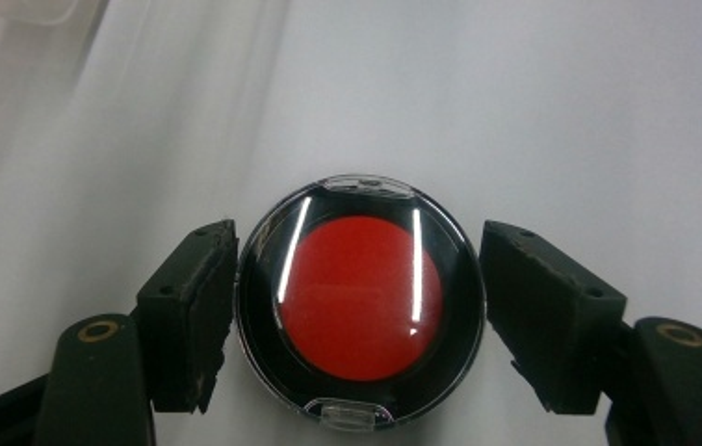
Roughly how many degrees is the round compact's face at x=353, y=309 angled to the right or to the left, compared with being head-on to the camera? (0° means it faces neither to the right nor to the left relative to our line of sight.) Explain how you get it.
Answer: Normal (right, down, forward): x=0.05, y=-0.27, z=-0.96
Result: Right by 3°
